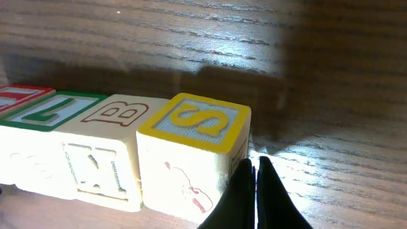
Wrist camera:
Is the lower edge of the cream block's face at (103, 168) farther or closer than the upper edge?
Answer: farther
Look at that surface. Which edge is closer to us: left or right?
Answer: right
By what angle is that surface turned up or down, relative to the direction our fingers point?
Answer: up by 3°
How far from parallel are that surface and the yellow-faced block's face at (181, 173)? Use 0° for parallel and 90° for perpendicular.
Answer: 3°
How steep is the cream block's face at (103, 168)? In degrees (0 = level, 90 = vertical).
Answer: 2°
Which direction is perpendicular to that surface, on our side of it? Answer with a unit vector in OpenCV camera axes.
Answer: x=-0.35, y=0.46, z=-0.82
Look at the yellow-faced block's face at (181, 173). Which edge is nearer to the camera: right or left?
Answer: right
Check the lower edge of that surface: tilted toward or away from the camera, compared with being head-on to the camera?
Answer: away
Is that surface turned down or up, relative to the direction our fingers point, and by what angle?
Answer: up by 3°
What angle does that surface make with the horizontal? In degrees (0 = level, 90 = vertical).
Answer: 1°
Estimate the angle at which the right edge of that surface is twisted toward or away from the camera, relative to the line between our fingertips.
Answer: toward by 13°
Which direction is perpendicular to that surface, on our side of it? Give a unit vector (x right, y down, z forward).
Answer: x=-0.40, y=0.45, z=-0.80
